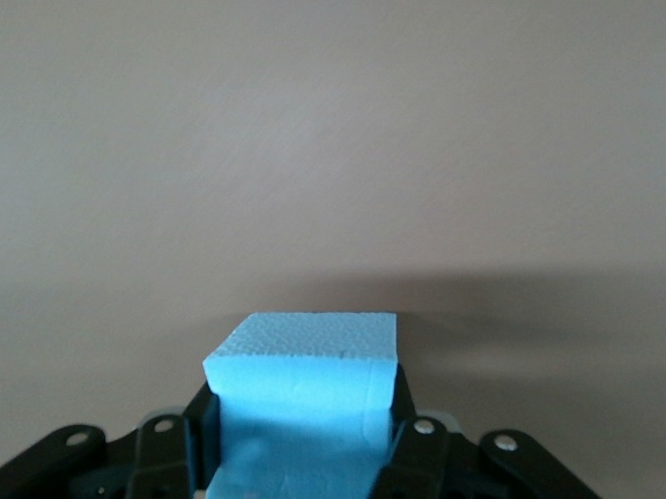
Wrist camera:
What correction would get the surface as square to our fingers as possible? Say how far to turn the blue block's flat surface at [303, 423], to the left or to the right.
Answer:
Turn it to the right by 6 degrees
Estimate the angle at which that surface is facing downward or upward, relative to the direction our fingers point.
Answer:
Upward by 7 degrees
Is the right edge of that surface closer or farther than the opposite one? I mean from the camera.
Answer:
Closer
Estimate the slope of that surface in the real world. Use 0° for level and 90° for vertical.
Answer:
1 degree
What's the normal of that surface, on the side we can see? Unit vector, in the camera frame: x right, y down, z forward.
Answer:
(-0.11, 0.06, -0.99)
